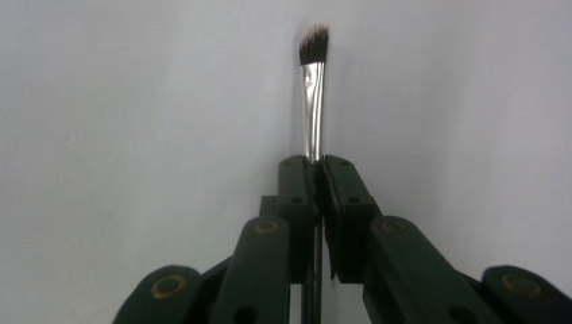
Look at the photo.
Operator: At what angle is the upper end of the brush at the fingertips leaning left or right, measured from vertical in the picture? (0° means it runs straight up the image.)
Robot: Right by 1 degree
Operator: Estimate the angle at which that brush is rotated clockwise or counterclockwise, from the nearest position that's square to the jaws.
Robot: 0 degrees
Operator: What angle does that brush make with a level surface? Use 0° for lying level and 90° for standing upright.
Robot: 3 degrees
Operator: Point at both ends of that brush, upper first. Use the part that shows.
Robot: (314, 25) and (312, 162)
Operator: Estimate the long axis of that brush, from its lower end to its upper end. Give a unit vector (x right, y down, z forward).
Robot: (0.01, -1.00, -0.08)
